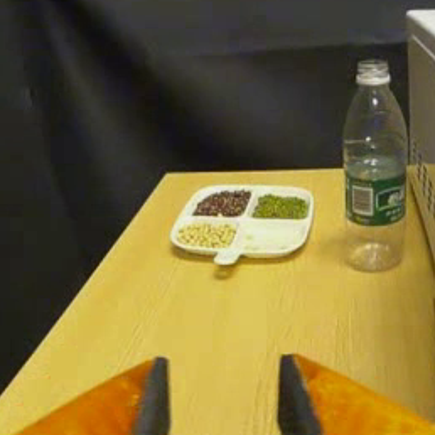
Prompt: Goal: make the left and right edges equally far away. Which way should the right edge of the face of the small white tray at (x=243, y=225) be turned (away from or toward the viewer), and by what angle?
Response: turn it 5 deg away from the viewer

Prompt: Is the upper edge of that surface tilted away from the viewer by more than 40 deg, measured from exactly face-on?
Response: yes

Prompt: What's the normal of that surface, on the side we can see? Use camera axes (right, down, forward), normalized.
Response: x=-0.07, y=-0.84, z=-0.54

